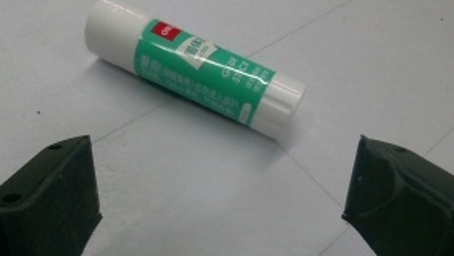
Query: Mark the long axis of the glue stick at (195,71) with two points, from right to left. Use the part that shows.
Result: (296,116) and (86,22)
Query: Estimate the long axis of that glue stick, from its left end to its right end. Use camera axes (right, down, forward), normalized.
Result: [0.90, 0.42, -0.14]
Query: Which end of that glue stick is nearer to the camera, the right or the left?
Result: the right end
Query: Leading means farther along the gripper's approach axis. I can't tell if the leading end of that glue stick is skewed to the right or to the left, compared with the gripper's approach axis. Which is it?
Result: to the left
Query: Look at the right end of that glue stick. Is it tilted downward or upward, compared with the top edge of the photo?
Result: downward
